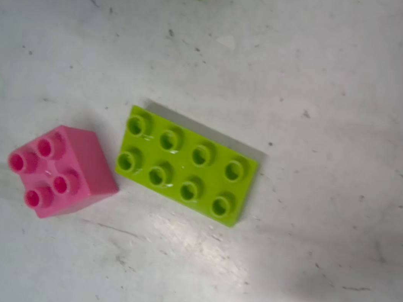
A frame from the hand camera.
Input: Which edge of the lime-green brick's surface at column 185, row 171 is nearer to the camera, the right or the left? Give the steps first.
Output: Normal (right, down, forward): x=-0.35, y=-0.09, z=-0.93
Result: Right
